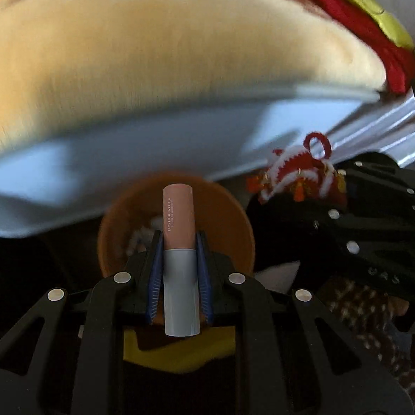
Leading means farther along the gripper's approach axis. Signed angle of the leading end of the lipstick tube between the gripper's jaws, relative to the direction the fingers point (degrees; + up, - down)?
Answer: 54
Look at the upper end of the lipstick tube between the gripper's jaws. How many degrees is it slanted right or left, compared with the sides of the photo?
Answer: 3 degrees left.
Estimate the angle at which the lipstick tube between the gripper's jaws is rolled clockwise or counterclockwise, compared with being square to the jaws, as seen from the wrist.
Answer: 3 degrees counterclockwise.
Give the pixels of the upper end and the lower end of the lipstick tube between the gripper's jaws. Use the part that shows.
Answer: (176, 183) and (183, 336)
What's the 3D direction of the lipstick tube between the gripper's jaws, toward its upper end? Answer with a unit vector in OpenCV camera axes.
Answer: [-0.08, -0.97, 0.25]
